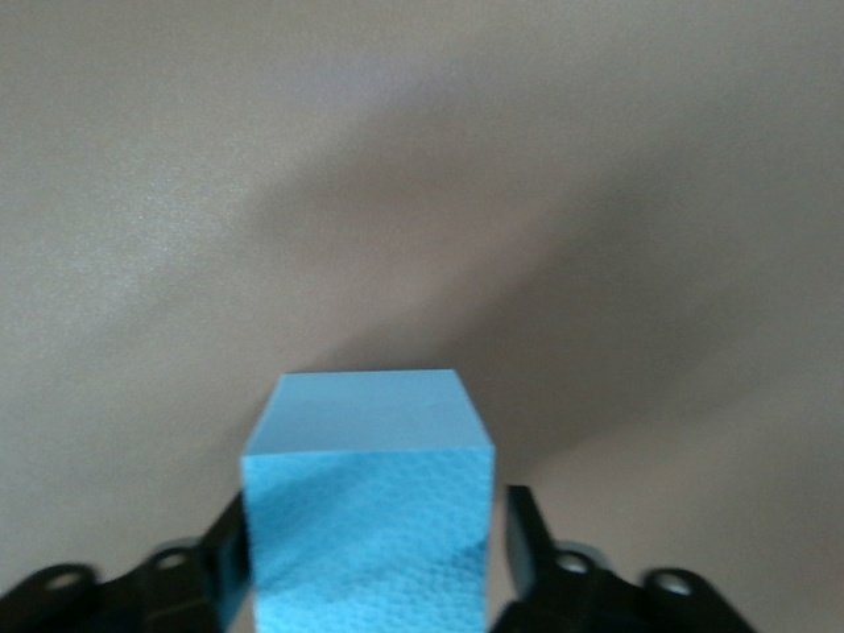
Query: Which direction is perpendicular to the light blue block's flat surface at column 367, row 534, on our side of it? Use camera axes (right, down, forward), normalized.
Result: [0.08, 0.20, -0.98]
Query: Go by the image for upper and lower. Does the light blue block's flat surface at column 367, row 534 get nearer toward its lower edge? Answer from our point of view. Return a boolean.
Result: false
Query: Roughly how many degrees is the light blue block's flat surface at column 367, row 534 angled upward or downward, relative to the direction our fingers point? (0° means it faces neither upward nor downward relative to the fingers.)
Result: down by 5 degrees
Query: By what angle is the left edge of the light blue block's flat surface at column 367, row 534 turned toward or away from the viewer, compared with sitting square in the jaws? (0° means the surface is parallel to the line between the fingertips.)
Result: toward by 4 degrees
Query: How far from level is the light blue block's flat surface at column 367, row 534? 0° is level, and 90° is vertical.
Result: 2 degrees
